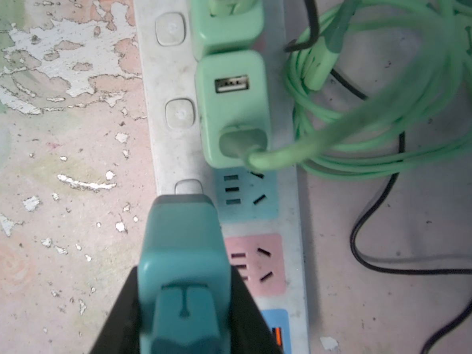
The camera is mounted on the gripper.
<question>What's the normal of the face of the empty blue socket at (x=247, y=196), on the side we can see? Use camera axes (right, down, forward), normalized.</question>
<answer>[0.19, 0.28, -0.94]</answer>
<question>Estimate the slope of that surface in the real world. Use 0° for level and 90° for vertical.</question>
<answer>3 deg</answer>
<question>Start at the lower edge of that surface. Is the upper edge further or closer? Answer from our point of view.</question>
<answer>closer</answer>
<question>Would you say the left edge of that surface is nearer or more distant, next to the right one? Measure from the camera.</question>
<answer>nearer</answer>
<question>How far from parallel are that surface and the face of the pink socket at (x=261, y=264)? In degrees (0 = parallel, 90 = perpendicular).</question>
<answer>2 deg</answer>
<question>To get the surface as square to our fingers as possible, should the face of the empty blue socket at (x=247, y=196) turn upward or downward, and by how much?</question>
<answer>turn it downward by 20 deg</answer>
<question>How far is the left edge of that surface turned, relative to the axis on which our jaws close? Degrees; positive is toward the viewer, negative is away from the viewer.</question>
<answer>-1</answer>
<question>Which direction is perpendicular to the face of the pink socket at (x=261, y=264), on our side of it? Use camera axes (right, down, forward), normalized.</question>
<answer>[0.22, 0.27, -0.94]</answer>
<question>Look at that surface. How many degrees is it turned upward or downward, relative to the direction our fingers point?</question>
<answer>upward by 21 deg</answer>
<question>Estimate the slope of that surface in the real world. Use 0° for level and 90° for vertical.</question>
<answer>4 deg</answer>
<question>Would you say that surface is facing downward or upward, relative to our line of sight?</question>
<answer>downward</answer>
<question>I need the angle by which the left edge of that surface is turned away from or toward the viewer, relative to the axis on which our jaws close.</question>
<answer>toward the viewer by 1 deg</answer>
